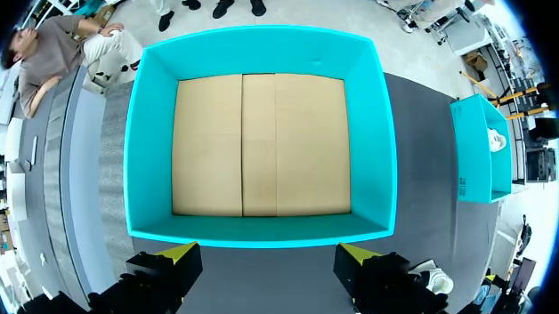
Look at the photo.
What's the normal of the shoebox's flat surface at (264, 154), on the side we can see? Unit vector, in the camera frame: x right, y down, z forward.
x=0.07, y=-0.09, z=-0.99
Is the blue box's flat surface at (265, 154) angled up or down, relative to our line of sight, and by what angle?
6° up
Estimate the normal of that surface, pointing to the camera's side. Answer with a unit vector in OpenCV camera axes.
x=0.07, y=-0.09, z=-0.99
